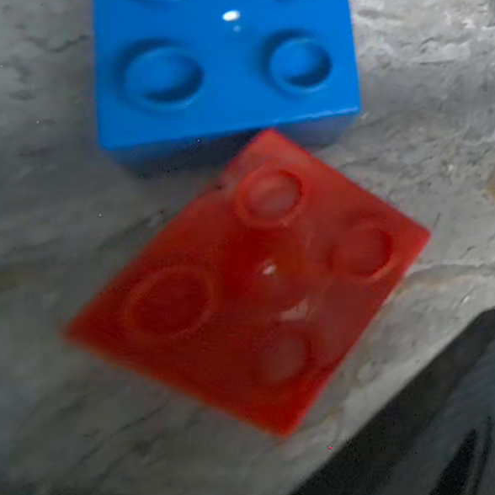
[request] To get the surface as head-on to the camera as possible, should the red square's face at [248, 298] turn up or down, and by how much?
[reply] 0°
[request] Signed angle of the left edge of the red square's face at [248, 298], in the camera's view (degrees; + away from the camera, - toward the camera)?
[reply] -1
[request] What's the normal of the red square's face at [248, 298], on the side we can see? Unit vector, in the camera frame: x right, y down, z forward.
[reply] [0.01, -0.05, -1.00]
